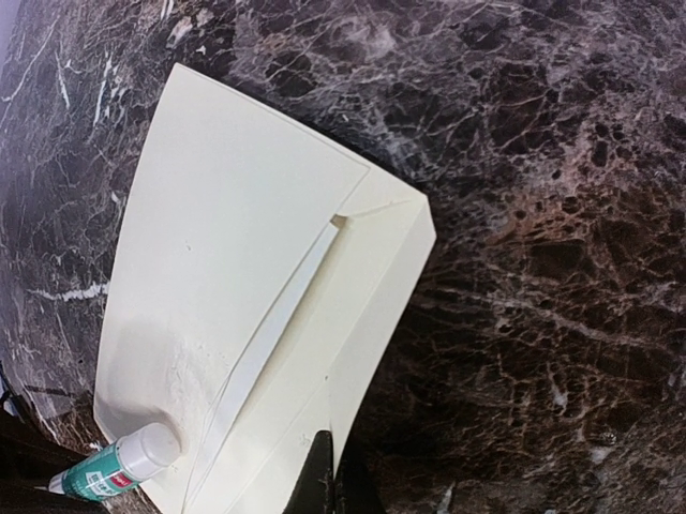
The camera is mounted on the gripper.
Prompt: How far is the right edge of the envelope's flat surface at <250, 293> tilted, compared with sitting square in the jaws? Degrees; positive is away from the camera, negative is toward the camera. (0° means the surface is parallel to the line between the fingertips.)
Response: -28

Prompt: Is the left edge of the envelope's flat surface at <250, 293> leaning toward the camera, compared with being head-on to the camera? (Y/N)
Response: N

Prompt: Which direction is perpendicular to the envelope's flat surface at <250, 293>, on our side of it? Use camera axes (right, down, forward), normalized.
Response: x=-0.45, y=0.06, z=-0.89

